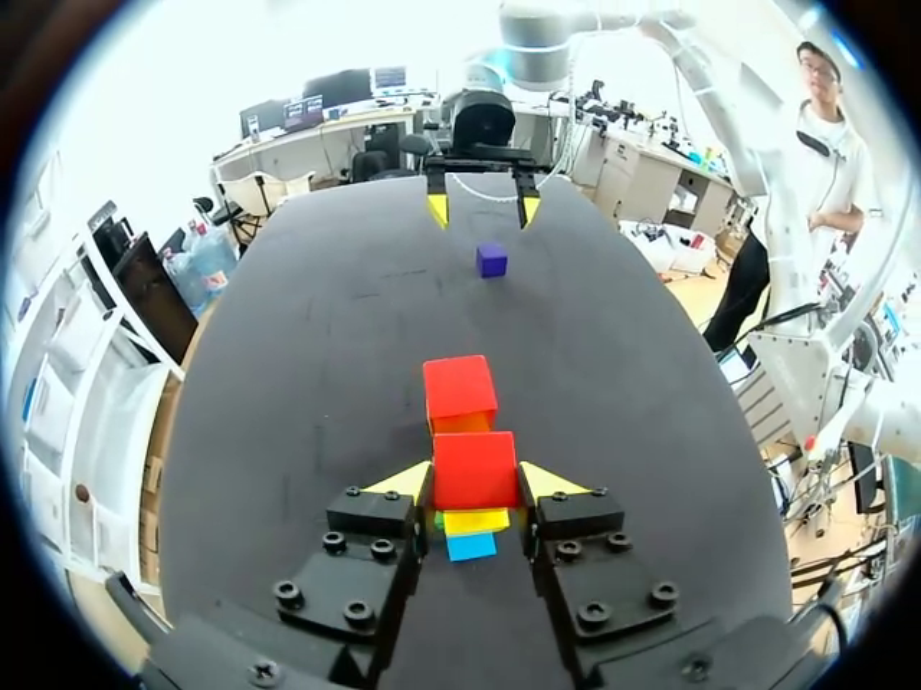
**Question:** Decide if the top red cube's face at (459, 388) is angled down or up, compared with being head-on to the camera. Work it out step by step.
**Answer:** Normal (right, down, forward): x=0.00, y=-0.62, z=-0.78
Result: Up

